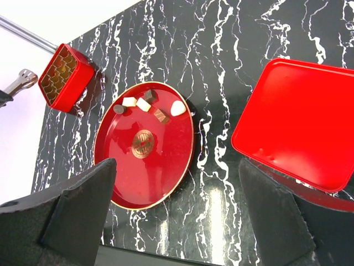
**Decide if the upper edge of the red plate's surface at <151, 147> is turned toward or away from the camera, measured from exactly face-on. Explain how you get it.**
Normal (right, down, forward): x=-0.53, y=-0.23, z=-0.82
Result: Away from the camera

